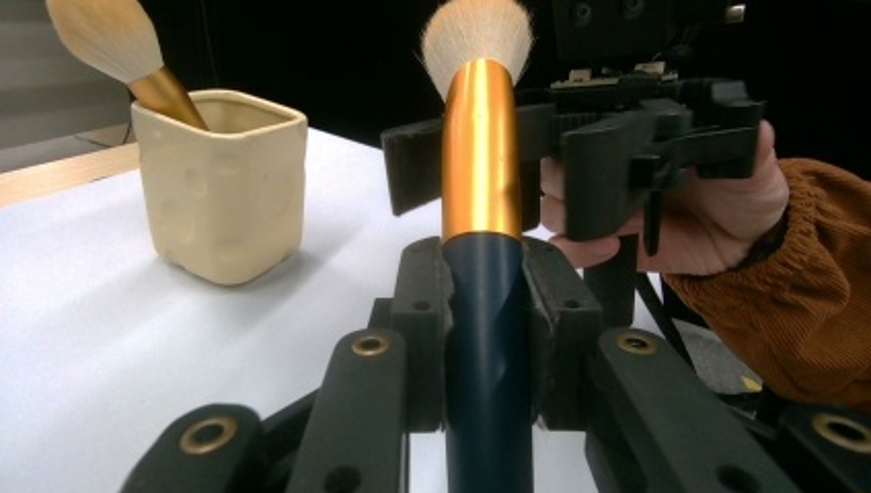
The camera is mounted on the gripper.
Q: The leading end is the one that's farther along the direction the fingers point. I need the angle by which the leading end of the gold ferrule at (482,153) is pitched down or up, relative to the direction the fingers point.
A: Up by 54 degrees
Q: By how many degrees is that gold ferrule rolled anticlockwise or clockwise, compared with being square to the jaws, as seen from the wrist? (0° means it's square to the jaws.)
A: Anticlockwise by 1 degree
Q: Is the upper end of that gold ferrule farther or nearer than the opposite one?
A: Farther
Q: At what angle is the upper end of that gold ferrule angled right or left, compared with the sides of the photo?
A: Left by 3 degrees
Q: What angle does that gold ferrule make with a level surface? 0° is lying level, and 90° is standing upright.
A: 40 degrees
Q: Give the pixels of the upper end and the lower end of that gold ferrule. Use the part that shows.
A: (477,60) and (487,241)
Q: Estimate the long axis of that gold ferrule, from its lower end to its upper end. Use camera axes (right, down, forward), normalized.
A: [-0.01, -0.95, 0.32]
